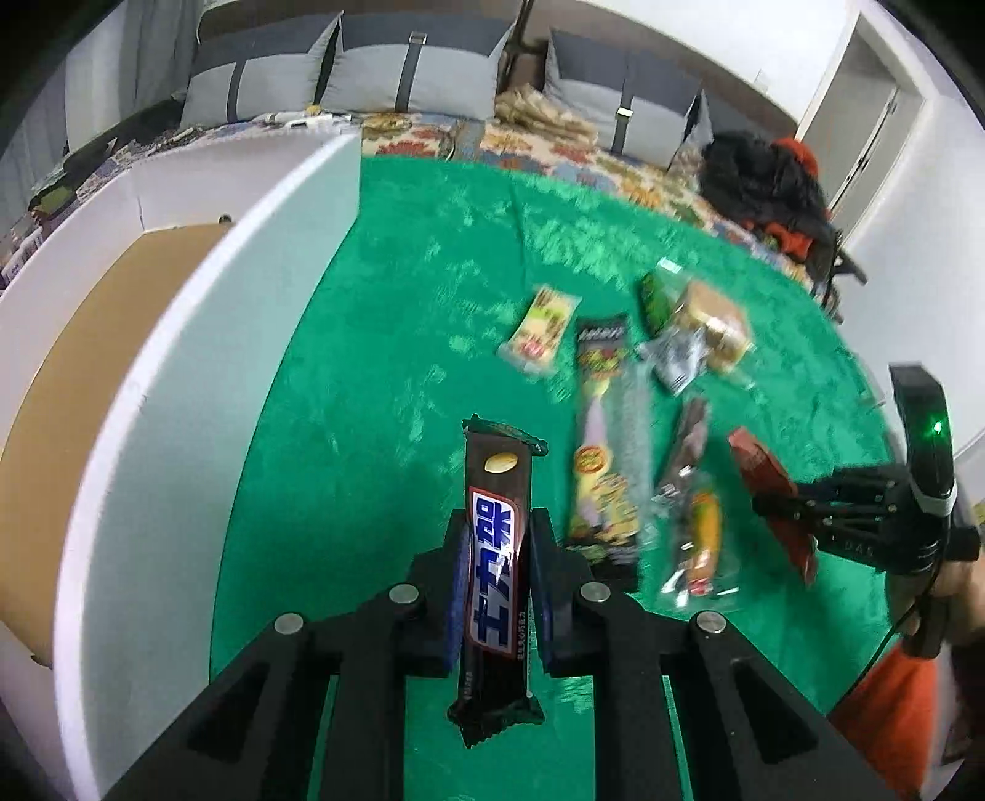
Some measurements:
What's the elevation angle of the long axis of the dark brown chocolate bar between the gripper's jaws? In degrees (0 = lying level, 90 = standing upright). 6 degrees.
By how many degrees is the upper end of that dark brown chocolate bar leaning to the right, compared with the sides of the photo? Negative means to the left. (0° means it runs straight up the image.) 1
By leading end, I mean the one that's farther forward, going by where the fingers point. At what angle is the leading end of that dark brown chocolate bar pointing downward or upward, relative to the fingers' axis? Up by 48 degrees.
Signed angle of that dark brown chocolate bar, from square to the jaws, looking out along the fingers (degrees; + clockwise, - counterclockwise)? 1
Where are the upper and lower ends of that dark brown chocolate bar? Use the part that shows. (498,417) and (493,748)
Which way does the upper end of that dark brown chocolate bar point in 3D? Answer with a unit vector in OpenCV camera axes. (0.02, -0.87, 0.50)
